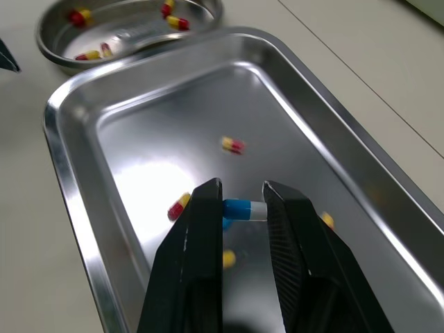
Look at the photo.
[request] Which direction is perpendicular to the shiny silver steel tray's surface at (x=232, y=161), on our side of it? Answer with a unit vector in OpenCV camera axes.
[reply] x=0.06, y=-0.47, z=-0.88
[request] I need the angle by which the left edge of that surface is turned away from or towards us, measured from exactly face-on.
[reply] towards us by 6°
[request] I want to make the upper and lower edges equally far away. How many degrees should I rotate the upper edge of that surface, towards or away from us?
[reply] turn it towards us by 29°
